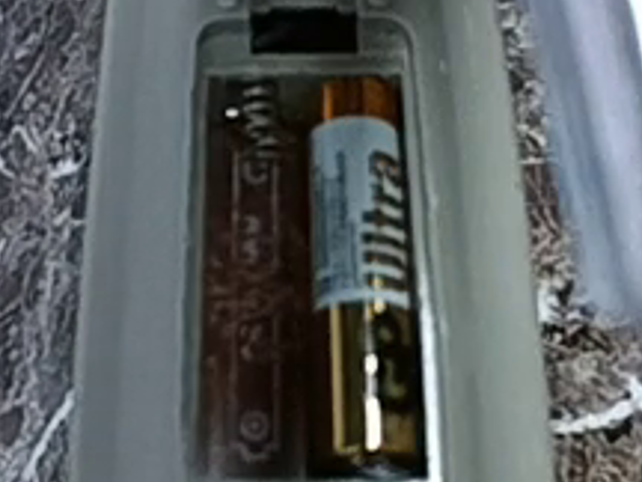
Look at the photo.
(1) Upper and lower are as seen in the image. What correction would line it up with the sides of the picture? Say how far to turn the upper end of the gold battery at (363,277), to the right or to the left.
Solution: Turn it 4 degrees right.
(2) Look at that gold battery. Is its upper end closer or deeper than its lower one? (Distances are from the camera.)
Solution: Deeper.
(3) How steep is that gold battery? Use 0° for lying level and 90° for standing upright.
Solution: 2 degrees.
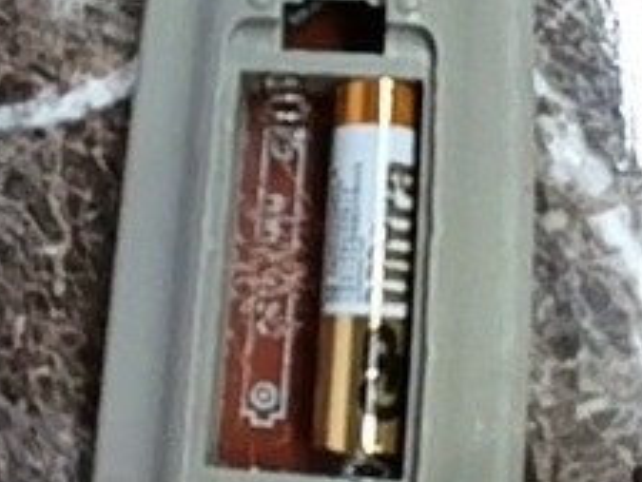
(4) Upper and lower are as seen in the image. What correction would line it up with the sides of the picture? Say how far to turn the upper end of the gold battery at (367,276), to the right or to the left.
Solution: Turn it 2 degrees left.
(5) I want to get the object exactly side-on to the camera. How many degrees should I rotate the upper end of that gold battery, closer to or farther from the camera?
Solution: Turn it 6 degrees closer to the camera.
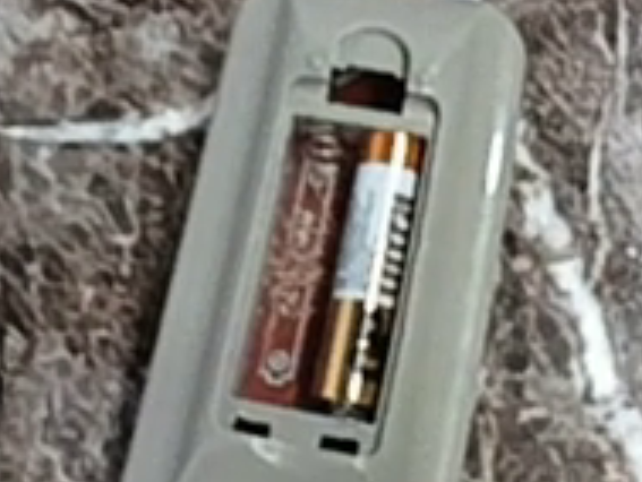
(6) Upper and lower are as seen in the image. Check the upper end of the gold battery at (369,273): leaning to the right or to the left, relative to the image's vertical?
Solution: Right.
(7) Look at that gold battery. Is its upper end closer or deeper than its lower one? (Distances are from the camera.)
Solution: Deeper.
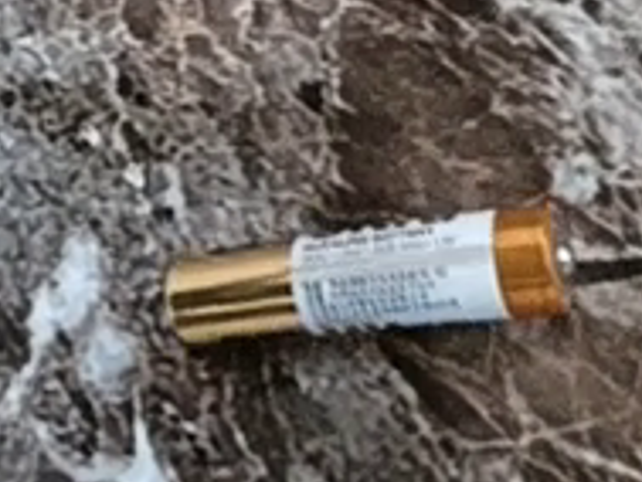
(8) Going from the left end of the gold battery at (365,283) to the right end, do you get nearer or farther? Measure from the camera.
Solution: Nearer.
